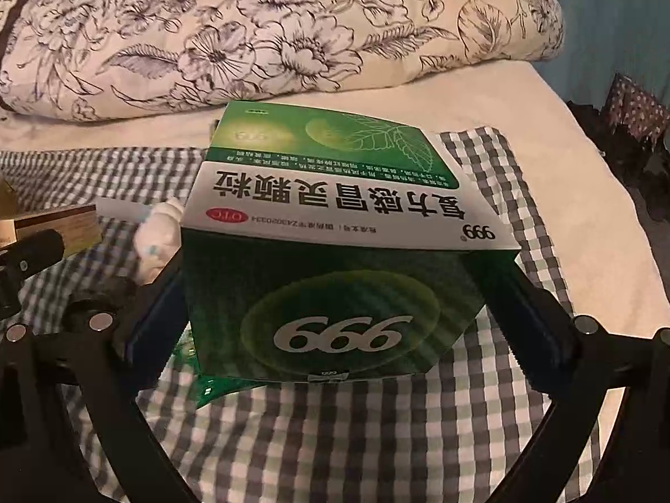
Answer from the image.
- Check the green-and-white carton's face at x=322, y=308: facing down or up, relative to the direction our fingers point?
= down
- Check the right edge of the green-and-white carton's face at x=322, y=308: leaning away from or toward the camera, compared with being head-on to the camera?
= away
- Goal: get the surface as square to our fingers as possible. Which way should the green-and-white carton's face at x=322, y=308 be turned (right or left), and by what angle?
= turn it 8 degrees left
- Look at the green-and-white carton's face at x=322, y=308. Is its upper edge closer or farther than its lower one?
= closer
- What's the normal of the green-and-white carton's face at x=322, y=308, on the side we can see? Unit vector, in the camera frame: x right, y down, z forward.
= (0.12, 0.69, -0.72)
